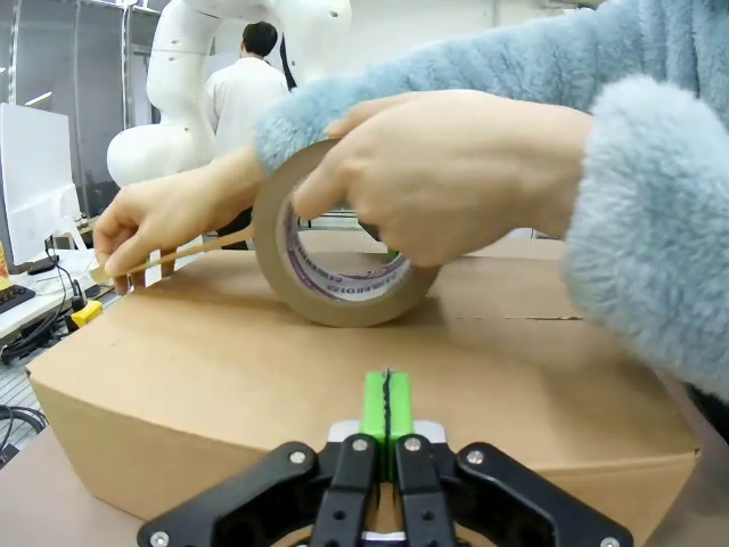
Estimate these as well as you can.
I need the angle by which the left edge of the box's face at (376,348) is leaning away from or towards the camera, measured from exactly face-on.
away by 1 deg
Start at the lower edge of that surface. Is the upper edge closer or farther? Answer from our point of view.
farther
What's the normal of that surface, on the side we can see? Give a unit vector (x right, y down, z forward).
x=-0.02, y=-0.93, z=-0.36
